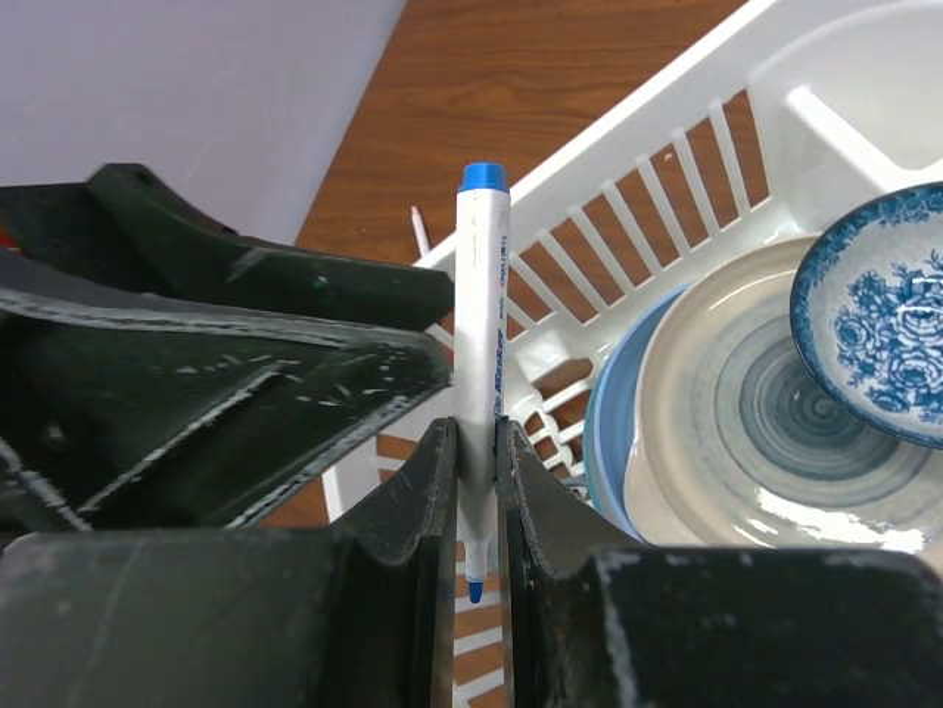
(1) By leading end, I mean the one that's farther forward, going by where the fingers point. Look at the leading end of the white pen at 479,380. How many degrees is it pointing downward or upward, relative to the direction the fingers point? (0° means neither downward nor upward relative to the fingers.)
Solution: Up by 48°.
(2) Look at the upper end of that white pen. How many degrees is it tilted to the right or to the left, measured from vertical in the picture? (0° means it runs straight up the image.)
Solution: Right by 1°.
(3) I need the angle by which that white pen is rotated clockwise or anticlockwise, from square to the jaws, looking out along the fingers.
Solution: Clockwise by 1°.
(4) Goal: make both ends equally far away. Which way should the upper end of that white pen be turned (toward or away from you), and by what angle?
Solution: Turn it away from me by 11°.
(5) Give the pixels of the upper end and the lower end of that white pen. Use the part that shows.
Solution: 483,162 and 476,602
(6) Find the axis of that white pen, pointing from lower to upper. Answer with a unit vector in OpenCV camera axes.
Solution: (0.01, -0.99, -0.12)
